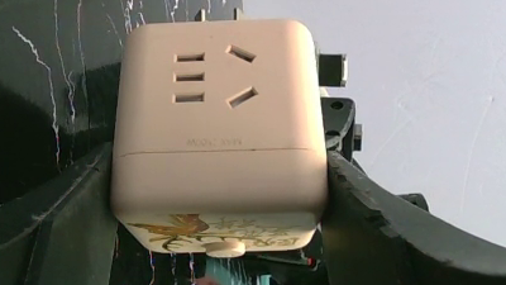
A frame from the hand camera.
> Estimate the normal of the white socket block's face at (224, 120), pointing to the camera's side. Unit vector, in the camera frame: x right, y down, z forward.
(0.03, -0.34, -0.94)
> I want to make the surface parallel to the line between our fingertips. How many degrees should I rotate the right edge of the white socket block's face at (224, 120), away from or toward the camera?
turn it away from the camera by 1°
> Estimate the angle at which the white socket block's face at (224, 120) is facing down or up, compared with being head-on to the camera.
up by 22°
